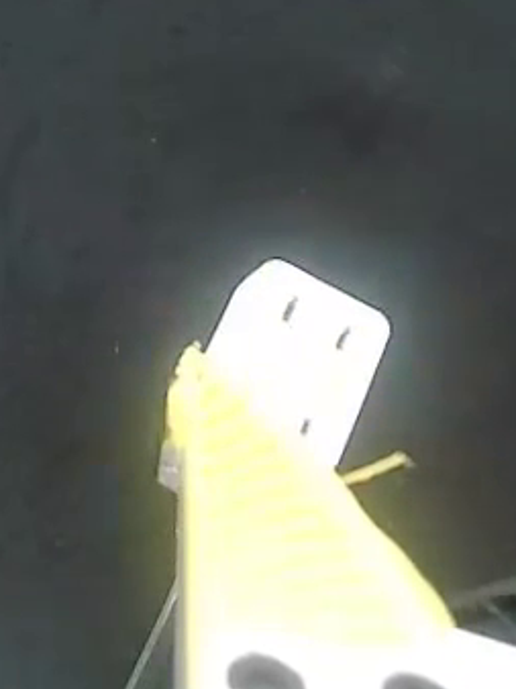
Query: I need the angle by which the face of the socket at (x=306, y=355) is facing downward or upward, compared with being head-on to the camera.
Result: 18° up
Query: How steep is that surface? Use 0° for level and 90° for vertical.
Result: 1°
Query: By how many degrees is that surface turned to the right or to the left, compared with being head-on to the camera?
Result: 21° right
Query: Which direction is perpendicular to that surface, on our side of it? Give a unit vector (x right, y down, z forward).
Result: x=0.30, y=-0.30, z=-0.91
